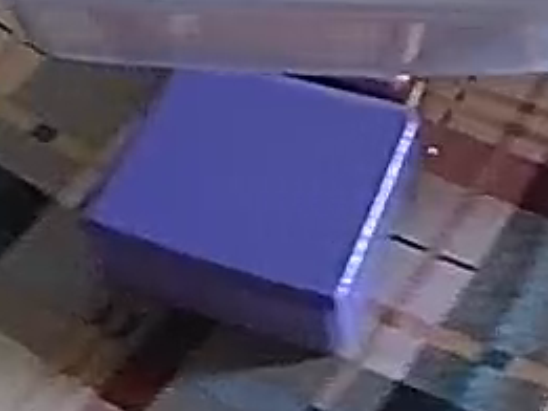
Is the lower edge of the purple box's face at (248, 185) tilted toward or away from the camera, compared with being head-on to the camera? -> Toward the camera.
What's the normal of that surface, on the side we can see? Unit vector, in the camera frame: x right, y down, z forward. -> x=-0.06, y=-0.49, z=-0.87
